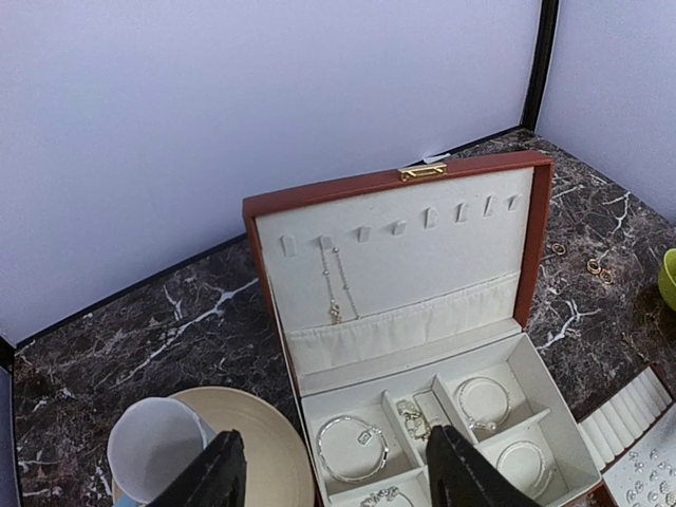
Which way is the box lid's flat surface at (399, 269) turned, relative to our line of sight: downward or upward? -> down
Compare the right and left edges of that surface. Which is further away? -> right
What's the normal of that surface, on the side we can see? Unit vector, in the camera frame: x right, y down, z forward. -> (0.22, 0.47, -0.86)
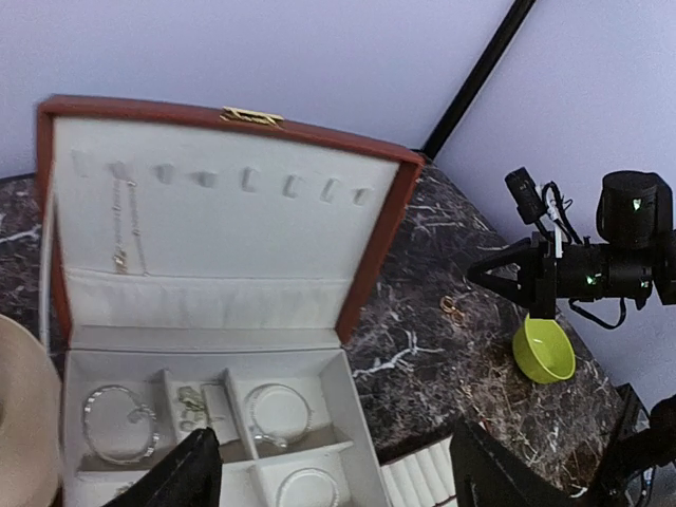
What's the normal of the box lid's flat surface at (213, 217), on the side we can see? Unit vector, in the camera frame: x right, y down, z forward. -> (0.35, 0.57, -0.74)
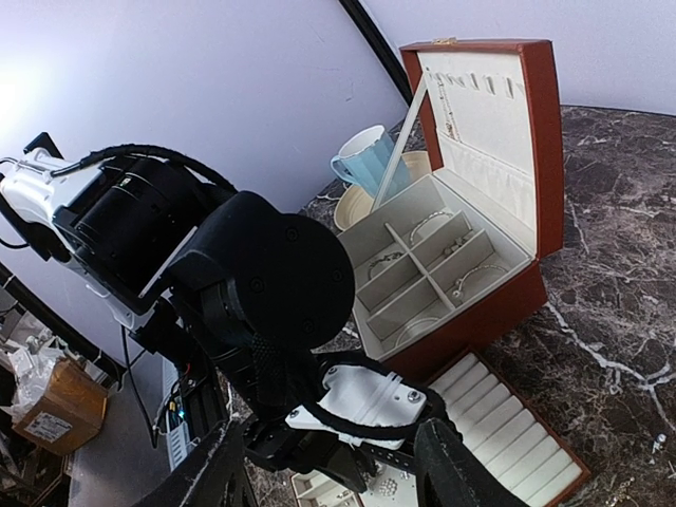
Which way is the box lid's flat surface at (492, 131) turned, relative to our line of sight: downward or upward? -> down
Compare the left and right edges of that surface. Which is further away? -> left
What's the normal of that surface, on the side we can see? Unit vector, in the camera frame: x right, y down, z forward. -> (-0.93, 0.36, 0.01)
